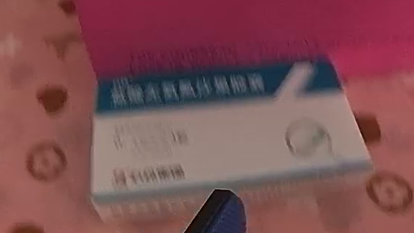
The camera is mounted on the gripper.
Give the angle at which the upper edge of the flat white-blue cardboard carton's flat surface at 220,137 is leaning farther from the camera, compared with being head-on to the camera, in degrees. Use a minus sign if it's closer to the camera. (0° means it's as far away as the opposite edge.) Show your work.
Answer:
Normal (right, down, forward): (-0.06, -0.62, -0.78)
Result: 36
